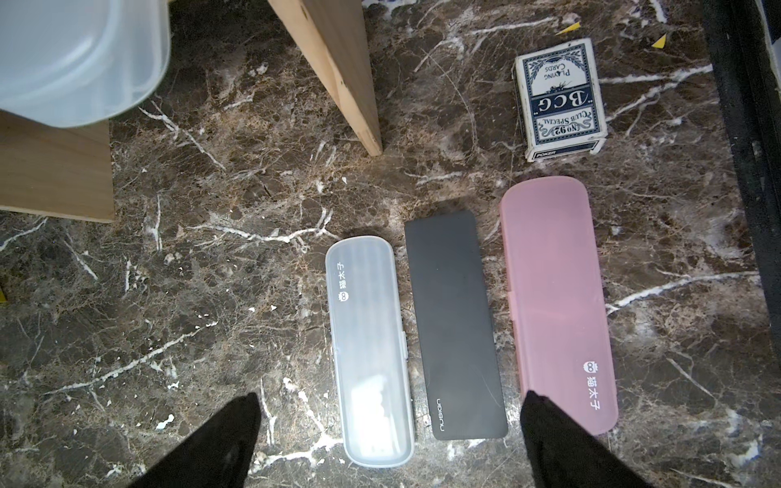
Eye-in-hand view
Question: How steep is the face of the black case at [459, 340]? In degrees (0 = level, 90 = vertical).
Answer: 1°

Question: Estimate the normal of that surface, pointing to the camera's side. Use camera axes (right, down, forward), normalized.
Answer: (-0.19, -0.10, -0.98)

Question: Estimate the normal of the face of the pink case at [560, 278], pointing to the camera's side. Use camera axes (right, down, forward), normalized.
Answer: (-0.19, -0.06, -0.98)

